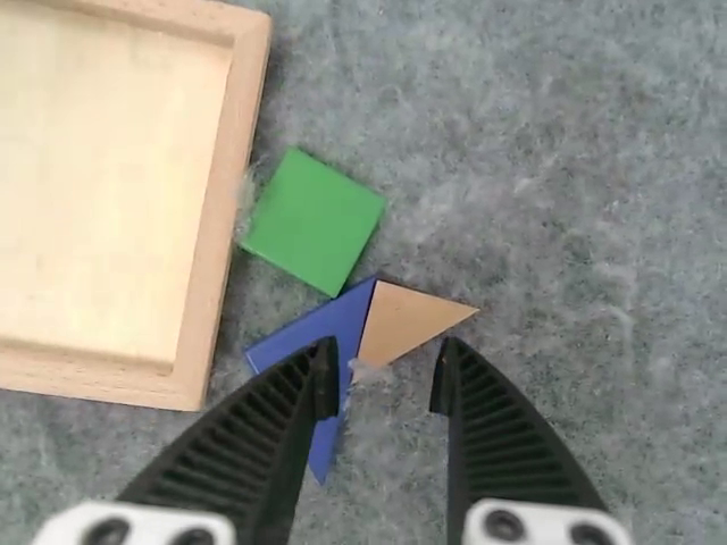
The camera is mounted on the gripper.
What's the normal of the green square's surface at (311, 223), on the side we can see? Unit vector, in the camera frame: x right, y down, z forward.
[0.11, 0.00, -0.99]
